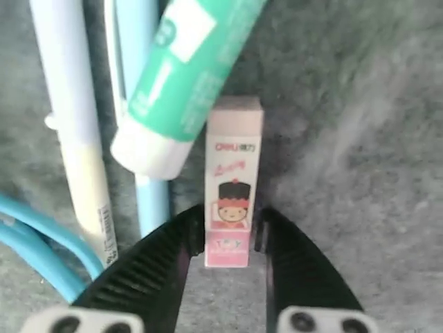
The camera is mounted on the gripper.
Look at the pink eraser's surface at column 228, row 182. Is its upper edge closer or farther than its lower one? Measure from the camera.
Closer
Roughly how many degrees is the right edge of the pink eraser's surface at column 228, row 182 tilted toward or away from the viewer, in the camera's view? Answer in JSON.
{"direction": "toward", "degrees": 3}
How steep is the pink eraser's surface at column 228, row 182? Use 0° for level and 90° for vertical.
2°
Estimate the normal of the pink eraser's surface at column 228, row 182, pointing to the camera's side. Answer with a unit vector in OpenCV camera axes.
[-0.06, 0.52, -0.85]
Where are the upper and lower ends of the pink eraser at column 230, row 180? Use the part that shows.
column 237, row 95 and column 224, row 268
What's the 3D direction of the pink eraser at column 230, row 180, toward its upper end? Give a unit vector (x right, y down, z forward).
[0.04, -0.85, -0.52]
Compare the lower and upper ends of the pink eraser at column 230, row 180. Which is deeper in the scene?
The lower end
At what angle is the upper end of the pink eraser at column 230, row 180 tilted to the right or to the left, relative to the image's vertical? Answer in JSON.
{"direction": "right", "degrees": 4}
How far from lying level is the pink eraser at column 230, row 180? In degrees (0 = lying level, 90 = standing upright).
2°
